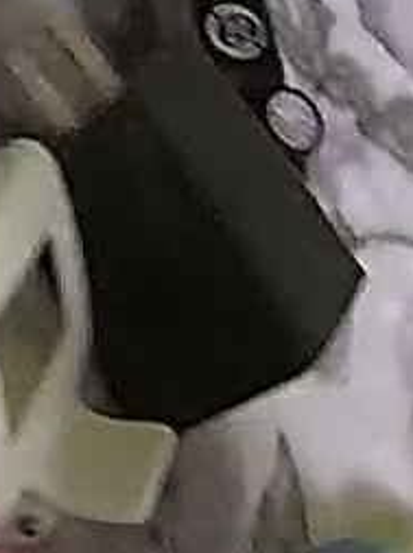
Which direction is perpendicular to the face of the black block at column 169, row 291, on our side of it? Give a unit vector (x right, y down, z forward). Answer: (-0.41, 0.46, -0.79)
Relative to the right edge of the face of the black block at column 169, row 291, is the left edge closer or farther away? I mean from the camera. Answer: Farther away
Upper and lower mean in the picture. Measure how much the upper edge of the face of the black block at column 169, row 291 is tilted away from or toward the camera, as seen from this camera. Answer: 31° toward the camera
